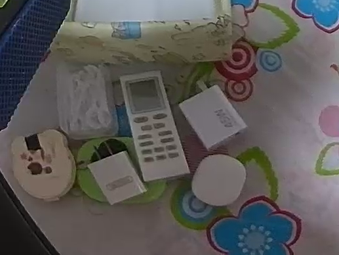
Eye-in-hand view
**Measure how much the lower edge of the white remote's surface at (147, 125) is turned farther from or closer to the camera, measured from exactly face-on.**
19 degrees closer

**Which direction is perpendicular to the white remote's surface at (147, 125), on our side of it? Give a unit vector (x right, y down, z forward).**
[-0.06, -0.33, -0.94]

